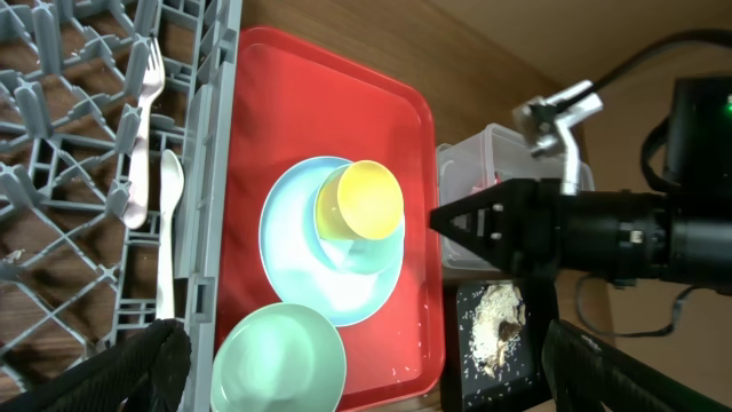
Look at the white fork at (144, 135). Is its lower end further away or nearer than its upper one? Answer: Nearer.
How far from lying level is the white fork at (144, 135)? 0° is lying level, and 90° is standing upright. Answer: 4°.
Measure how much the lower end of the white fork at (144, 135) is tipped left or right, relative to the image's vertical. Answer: 7° left.
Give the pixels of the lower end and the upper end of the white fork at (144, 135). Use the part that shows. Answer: (132, 228) and (157, 38)
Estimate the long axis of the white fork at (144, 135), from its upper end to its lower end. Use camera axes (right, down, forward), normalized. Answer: (-0.03, 0.99, -0.16)
